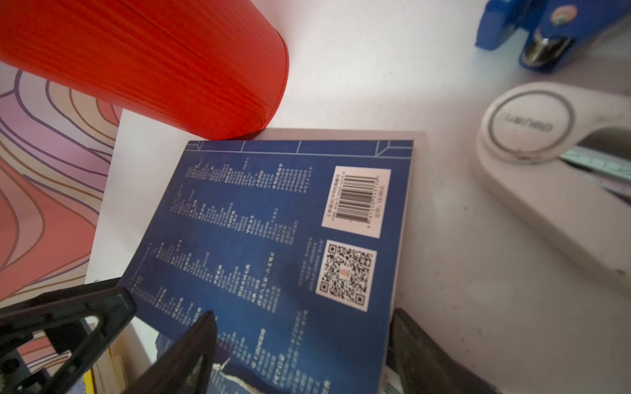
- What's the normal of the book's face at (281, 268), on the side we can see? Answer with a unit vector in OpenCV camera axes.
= x=-0.38, y=-0.33, z=-0.87
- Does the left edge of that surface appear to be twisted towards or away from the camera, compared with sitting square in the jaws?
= Away from the camera.
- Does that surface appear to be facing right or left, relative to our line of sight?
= Left.
